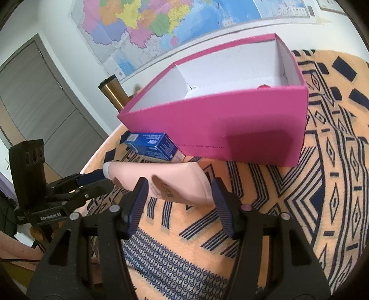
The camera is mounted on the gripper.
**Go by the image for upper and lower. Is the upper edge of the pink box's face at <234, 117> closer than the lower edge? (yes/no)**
Yes

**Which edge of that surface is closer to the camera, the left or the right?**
Right

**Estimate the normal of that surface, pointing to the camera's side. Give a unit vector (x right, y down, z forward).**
(-0.43, 0.79, -0.43)

